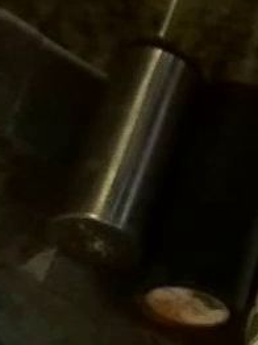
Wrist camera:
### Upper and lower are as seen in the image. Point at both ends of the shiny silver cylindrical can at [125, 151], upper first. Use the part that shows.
[159, 40] and [91, 262]

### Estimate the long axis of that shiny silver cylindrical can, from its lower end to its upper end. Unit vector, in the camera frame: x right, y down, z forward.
x=0.23, y=-0.81, z=0.54

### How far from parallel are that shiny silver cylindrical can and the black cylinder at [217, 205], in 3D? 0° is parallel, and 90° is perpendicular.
4 degrees

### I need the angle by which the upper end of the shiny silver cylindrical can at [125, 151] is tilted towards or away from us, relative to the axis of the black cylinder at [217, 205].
2 degrees away from us

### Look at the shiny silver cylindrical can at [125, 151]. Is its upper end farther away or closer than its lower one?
farther away

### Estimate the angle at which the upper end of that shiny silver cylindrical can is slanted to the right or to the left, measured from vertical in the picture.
17 degrees to the right

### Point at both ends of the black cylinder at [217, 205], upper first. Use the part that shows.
[239, 83] and [196, 328]

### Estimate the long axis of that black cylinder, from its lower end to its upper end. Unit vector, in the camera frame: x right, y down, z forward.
x=0.19, y=-0.84, z=0.50

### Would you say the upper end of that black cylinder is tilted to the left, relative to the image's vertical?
nope

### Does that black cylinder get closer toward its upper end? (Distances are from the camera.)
nope

